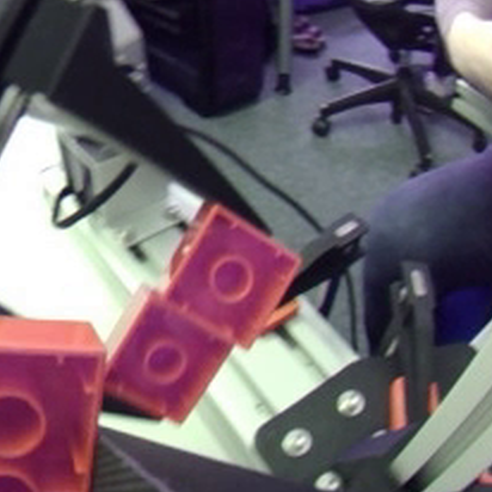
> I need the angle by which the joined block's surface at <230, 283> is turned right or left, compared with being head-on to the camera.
16 deg right
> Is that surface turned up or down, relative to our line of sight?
Down
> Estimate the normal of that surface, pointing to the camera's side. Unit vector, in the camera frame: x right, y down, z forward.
(0.30, 0.10, -0.95)
